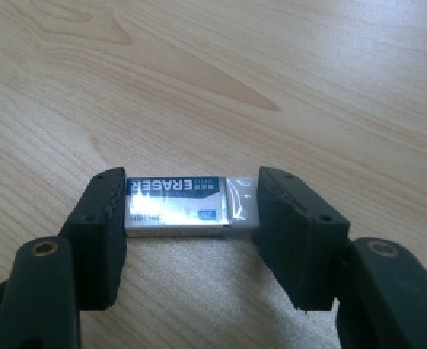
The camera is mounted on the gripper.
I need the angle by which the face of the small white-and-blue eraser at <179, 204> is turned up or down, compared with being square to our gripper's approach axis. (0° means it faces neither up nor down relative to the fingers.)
35 degrees up

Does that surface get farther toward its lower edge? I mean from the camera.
nope

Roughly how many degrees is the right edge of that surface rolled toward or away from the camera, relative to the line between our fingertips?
5 degrees toward the camera

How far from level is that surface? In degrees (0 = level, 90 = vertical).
7 degrees

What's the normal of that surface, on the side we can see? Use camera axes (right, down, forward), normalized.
[0.07, -0.29, -0.95]

